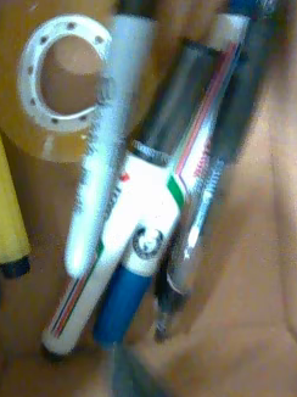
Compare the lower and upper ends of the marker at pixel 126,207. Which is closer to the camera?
Upper

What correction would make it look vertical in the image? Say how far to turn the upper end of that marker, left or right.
Turn it left by 25°

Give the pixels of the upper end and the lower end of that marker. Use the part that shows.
203,45 and 55,356

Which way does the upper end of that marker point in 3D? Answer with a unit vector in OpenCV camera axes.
x=0.41, y=-0.87, z=-0.28

